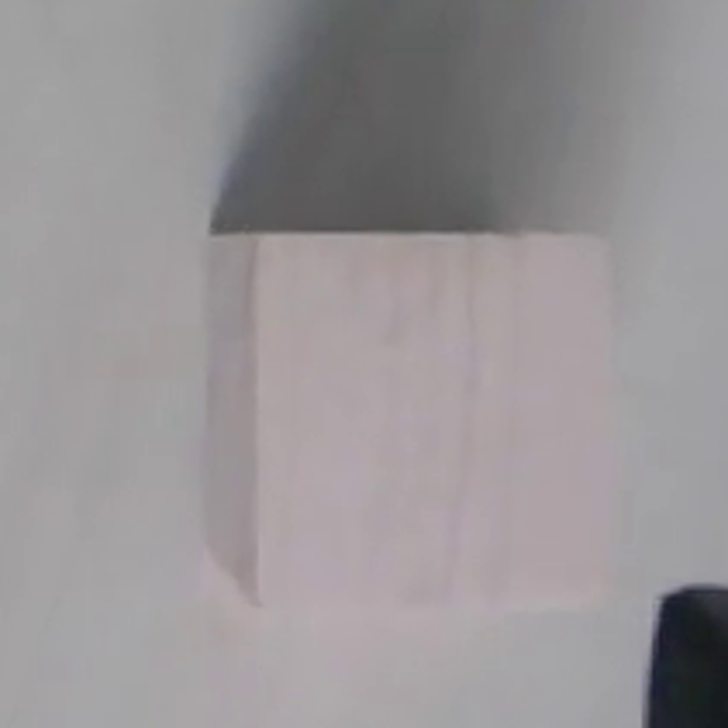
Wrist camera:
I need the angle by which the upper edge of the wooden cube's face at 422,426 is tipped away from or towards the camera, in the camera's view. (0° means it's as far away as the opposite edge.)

3° towards

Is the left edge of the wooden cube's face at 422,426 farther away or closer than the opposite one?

closer

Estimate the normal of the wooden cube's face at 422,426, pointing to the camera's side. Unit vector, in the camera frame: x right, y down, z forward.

(0.23, 0.02, -0.97)

